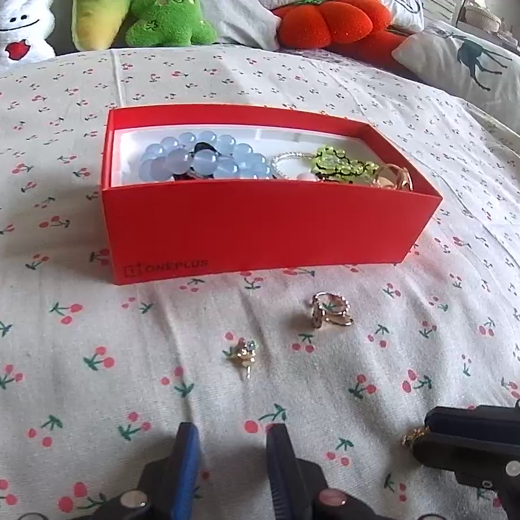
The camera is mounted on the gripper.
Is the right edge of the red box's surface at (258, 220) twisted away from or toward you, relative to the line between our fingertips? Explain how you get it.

Normal (right, down, forward): [0.29, 0.70, -0.65]
Line between the fingertips: [1.00, 0.02, 0.10]
Result: away

